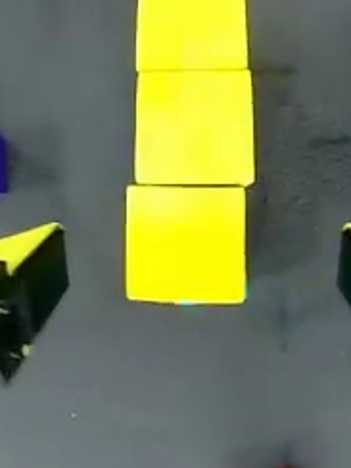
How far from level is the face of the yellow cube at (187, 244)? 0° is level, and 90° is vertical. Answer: 3°
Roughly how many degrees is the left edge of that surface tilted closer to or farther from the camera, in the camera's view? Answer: 4° farther
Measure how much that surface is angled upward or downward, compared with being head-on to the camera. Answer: 5° down
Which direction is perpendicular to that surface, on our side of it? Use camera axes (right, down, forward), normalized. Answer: (-0.10, 0.06, -0.99)
